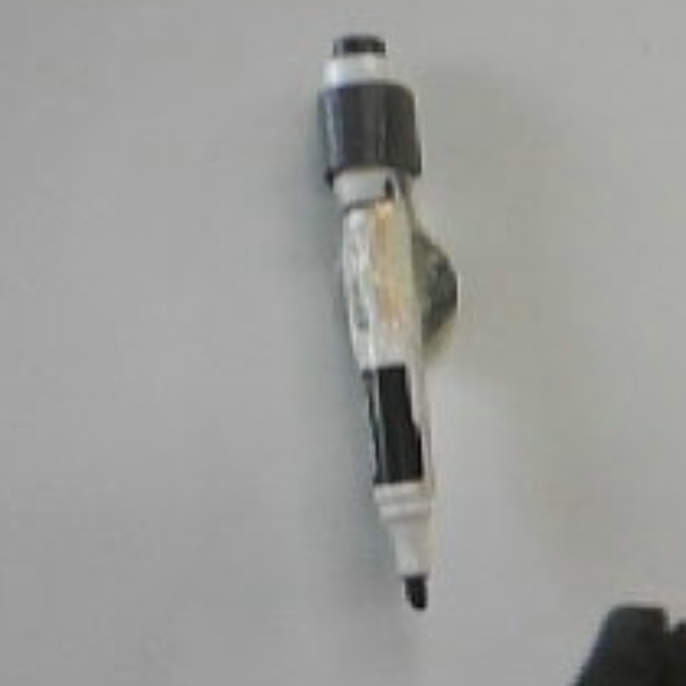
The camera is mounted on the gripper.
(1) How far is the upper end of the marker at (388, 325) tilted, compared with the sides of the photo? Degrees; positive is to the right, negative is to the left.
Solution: -5
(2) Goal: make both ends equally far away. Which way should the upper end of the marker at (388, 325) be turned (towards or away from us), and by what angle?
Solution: turn it towards us by 2°
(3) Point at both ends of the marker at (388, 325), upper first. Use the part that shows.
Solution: (361, 36) and (414, 609)
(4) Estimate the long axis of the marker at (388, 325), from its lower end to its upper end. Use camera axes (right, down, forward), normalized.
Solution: [-0.09, -1.00, 0.03]
